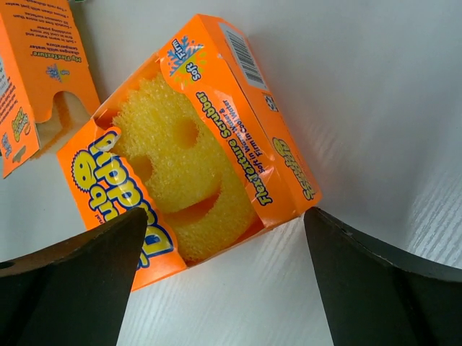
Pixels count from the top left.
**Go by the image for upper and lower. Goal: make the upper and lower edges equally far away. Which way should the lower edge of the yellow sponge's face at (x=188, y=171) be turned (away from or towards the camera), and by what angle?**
turn it towards the camera by 7°

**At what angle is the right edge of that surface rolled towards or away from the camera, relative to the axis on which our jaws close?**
towards by 27°

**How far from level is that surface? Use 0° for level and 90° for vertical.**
1°

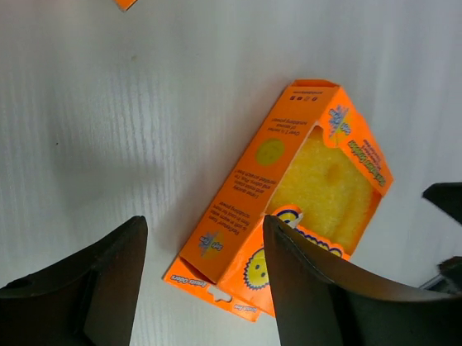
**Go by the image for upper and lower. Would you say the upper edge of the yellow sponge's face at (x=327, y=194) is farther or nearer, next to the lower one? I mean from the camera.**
nearer

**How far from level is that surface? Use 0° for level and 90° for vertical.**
1°

